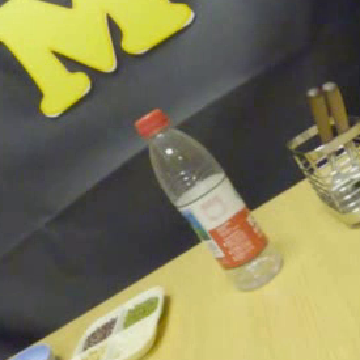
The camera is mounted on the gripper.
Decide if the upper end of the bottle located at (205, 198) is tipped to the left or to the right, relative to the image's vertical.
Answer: to the left
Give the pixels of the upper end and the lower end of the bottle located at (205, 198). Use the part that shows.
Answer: (146, 114) and (264, 283)
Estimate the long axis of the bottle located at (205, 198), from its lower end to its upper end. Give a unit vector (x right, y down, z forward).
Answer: x=-0.52, y=-0.85, z=-0.04
